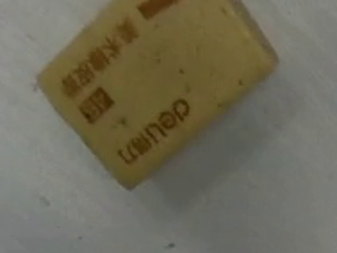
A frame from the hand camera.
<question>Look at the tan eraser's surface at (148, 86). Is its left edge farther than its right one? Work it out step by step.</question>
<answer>Normal (right, down, forward): x=-0.24, y=0.18, z=-0.95
Result: yep</answer>
